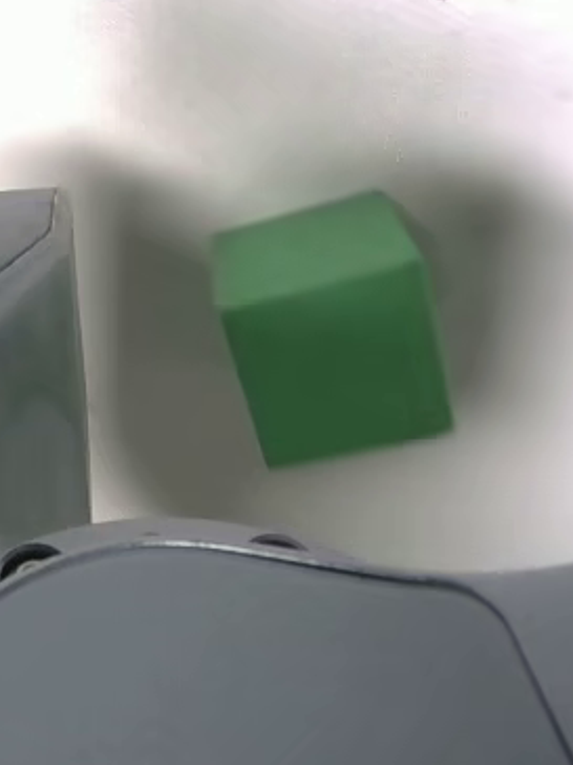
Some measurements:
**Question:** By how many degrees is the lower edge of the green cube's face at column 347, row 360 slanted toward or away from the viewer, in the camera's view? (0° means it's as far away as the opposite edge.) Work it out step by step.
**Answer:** Normal (right, down, forward): x=0.11, y=0.51, z=-0.85
Result: away by 29 degrees

